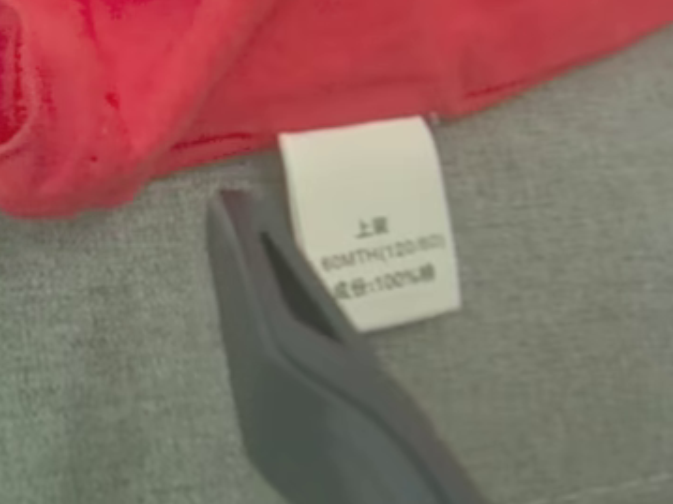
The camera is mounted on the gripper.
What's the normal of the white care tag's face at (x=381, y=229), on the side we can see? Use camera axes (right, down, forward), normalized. [0.56, -0.17, -0.81]
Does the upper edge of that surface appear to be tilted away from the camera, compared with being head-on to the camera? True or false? true
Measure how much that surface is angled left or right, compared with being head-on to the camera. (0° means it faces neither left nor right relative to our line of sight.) 38 degrees right
